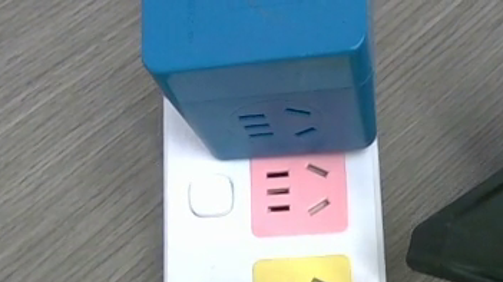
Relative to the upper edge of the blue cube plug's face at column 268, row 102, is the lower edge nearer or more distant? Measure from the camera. more distant
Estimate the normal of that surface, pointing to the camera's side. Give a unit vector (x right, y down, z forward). x=0.03, y=0.89, z=-0.46
